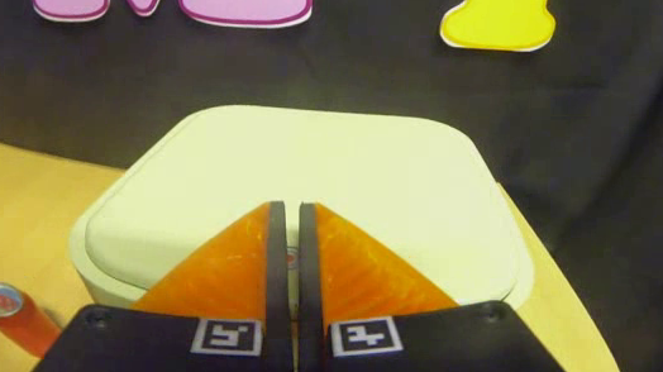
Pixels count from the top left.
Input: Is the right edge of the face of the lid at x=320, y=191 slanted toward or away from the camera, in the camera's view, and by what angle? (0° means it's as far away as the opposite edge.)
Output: Away by 7 degrees.
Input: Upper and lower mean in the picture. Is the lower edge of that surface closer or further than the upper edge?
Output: Closer.
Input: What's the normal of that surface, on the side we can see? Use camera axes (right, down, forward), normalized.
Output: x=0.09, y=-0.79, z=-0.60
